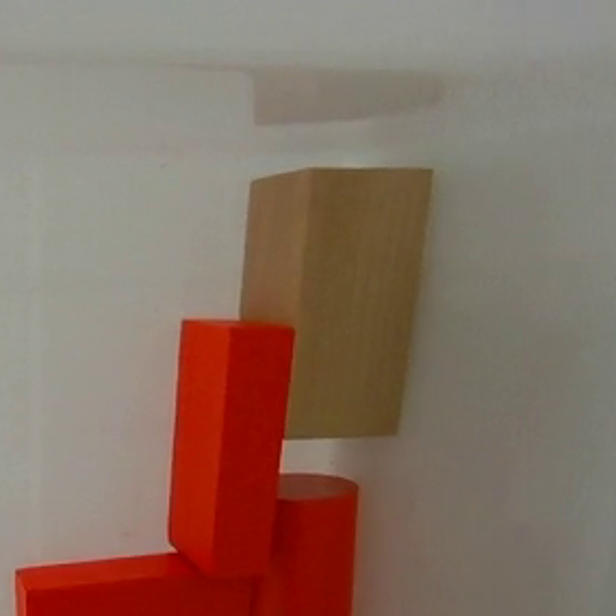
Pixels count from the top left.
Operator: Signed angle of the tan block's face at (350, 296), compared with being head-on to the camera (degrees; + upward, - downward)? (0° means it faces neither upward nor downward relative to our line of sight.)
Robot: -5
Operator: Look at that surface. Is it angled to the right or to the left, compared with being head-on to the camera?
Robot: Right
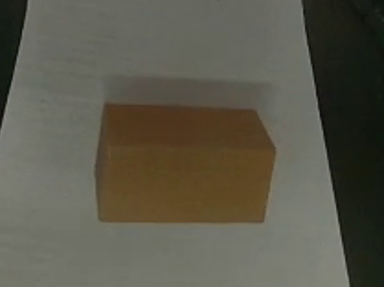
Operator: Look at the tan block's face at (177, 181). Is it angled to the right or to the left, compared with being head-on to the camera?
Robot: Right
